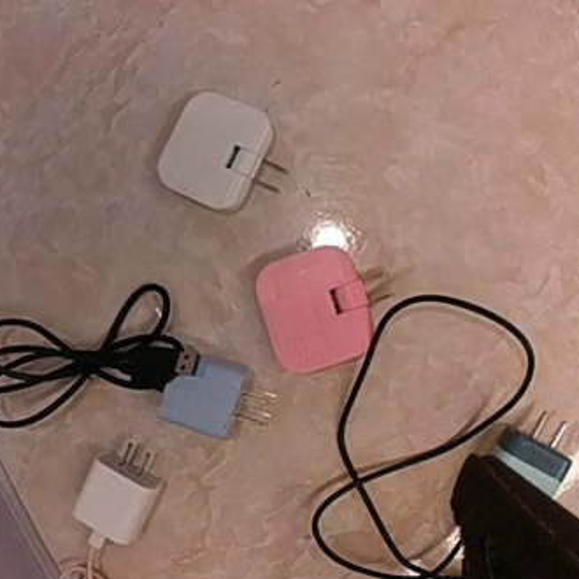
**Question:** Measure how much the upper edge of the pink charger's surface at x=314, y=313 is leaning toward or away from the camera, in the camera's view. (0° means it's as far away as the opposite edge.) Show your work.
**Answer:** Normal (right, down, forward): (-0.14, -0.04, -0.99)
Result: 0 degrees

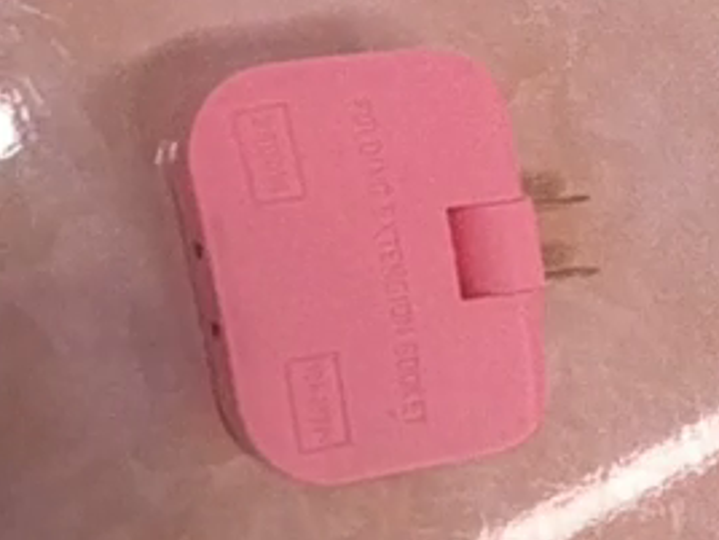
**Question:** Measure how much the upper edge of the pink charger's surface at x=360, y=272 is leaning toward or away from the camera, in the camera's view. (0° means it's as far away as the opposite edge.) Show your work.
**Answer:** Normal (right, down, forward): (0.36, 0.01, -0.93)
Result: 1 degree toward

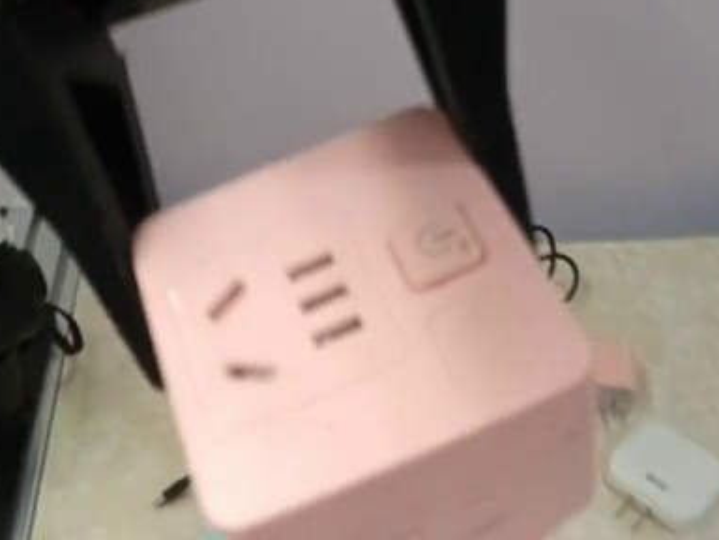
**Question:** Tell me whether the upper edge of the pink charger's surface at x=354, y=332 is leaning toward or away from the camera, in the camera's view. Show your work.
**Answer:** Normal (right, down, forward): (-0.19, -0.53, -0.83)
Result: away

